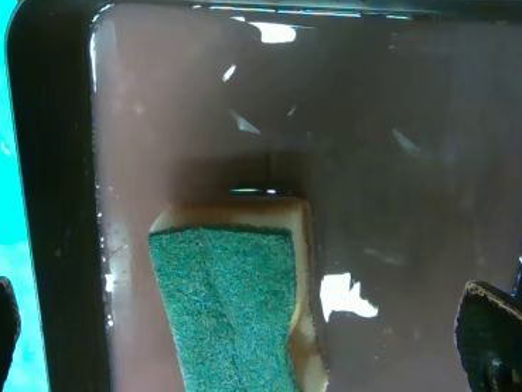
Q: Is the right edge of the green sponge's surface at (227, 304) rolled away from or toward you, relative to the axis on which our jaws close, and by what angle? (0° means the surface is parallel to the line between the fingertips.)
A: 11 degrees toward
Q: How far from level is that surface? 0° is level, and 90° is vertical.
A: 2 degrees
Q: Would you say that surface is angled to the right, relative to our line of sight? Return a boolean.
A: false
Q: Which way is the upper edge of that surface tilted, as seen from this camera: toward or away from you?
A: toward
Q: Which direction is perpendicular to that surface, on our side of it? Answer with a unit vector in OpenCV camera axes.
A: x=-0.14, y=0.42, z=-0.90
